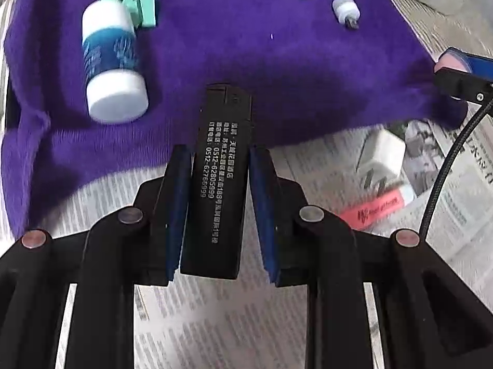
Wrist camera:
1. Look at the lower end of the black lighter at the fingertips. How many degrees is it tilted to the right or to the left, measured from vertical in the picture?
8 degrees left.
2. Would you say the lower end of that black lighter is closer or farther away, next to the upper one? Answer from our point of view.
Closer.
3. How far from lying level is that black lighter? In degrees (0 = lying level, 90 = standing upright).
7 degrees.
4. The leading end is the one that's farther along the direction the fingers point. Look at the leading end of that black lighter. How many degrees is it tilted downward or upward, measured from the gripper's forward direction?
44 degrees up.
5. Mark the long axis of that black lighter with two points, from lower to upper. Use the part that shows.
column 206, row 277 and column 232, row 85
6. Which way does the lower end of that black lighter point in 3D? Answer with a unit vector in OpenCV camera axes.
(-0.10, 0.98, -0.19)
